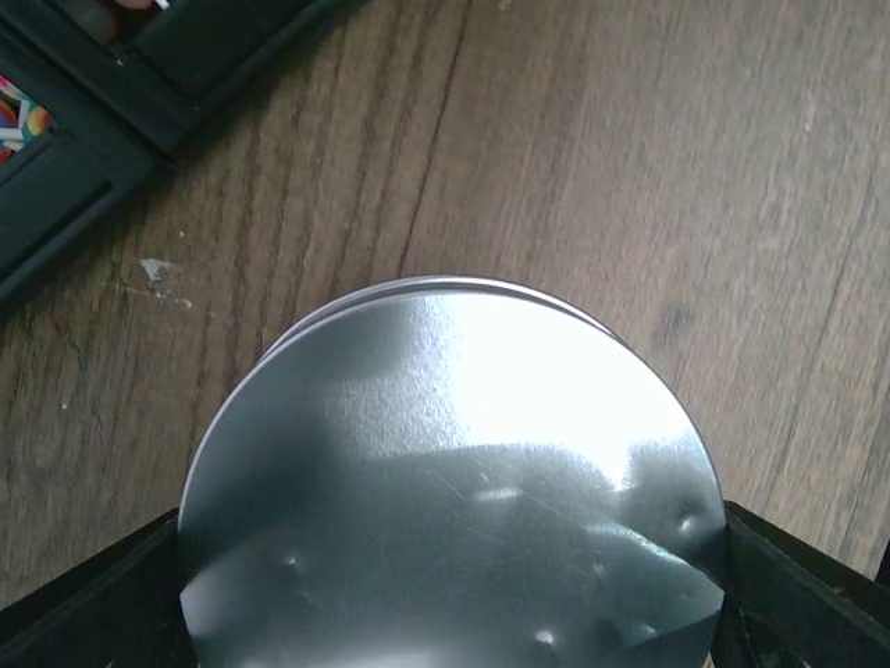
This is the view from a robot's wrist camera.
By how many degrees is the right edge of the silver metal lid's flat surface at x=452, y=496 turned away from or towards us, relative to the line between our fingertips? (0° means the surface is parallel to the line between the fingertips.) 1° towards us
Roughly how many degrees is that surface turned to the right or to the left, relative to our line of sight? 2° to the left
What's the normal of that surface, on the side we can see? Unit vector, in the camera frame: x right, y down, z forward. (-0.04, 0.07, -1.00)
